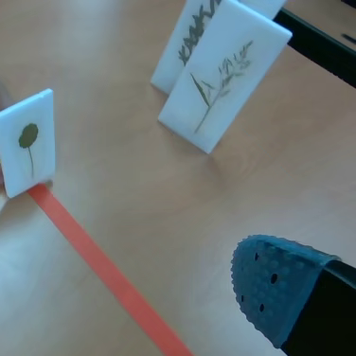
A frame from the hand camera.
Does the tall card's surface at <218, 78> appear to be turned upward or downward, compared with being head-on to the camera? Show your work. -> Normal (right, down, forward): (-0.44, 0.44, -0.79)
Result: Down
